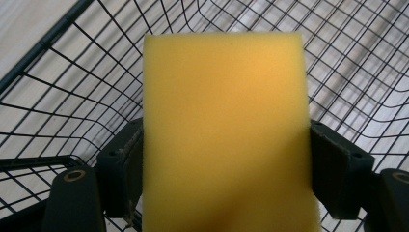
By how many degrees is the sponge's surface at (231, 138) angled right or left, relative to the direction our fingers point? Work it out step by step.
Normal (right, down, forward): (0.03, -0.06, -1.00)
Fingers: (0.00, -0.30, 0.95)
Result: Right by 2°
